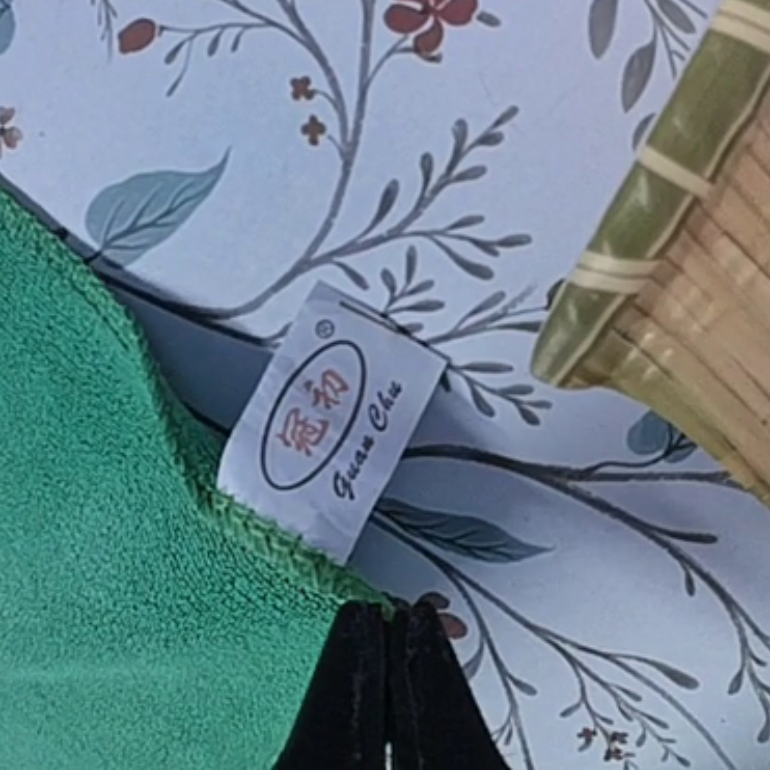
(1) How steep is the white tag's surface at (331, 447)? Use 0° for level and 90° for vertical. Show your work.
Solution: Normal (right, down, forward): (0.17, 0.00, -0.99)
Up: (-0.27, 0.35, -0.90)
Result: 33°.
